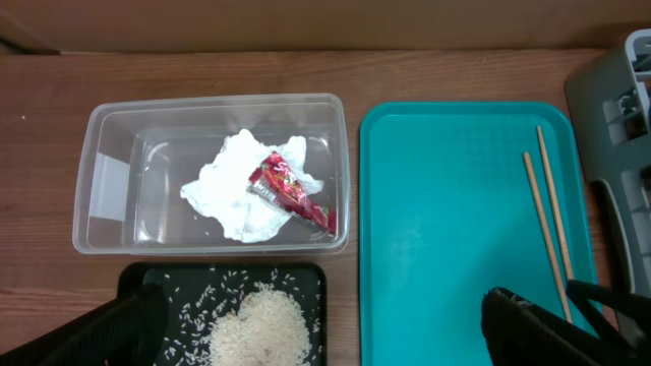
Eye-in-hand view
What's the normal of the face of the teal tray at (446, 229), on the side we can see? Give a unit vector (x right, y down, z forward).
[-0.04, -0.23, -0.97]
